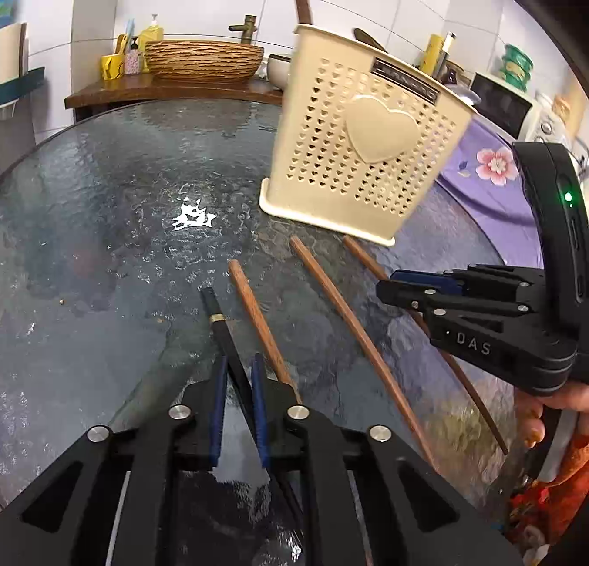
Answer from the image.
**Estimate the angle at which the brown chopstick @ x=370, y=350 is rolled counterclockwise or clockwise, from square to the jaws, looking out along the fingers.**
Counterclockwise by 34°

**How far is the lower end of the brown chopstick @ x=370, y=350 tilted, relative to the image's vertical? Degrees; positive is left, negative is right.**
-32

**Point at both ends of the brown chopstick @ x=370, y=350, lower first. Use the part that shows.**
x=435, y=469 and x=290, y=236

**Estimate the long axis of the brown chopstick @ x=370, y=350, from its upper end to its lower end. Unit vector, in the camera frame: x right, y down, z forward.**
x=0.51, y=0.75, z=-0.42

